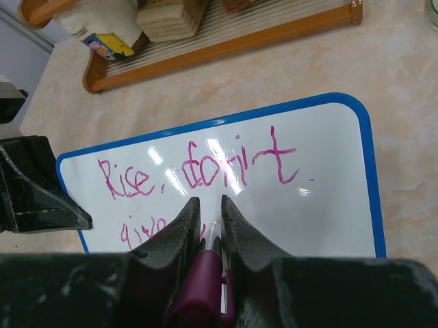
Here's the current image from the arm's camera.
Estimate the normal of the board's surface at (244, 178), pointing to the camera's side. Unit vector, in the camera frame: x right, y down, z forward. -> (-0.43, 0.25, -0.87)
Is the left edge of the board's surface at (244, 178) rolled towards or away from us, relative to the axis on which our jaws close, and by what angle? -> away from us by 26 deg
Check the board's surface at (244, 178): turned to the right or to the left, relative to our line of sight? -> to the left
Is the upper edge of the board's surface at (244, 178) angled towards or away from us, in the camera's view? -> towards us
